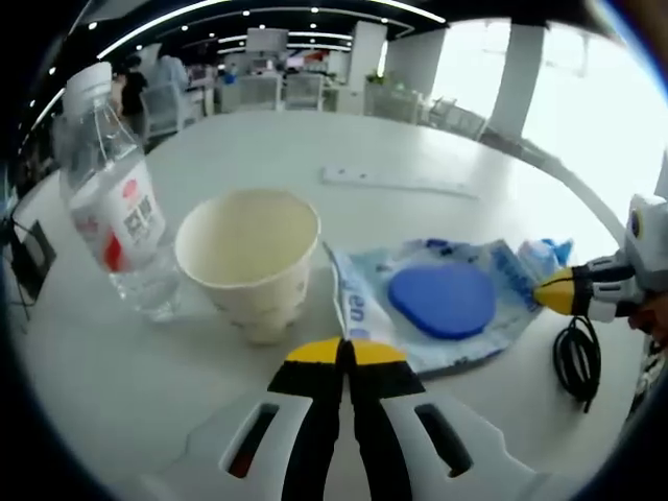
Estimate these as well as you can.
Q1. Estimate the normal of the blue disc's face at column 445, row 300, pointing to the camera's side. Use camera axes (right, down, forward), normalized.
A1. [0.10, -0.73, -0.68]

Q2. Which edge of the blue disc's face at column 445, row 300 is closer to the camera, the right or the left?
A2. Left.

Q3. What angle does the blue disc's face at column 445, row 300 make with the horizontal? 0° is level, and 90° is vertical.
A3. 2°.

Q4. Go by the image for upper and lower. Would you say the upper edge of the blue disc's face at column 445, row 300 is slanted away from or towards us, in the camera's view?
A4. Away.

